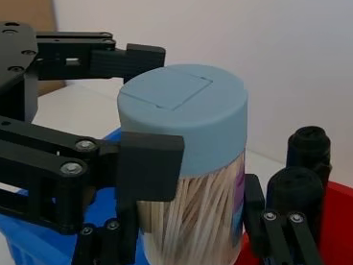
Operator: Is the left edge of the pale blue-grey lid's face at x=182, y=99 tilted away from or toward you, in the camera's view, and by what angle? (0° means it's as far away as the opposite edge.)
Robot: Away from me by 1°.
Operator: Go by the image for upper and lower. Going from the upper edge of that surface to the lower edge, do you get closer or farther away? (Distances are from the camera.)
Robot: Closer.
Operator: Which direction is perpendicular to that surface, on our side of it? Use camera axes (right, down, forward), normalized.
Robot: [-0.02, -0.81, -0.59]
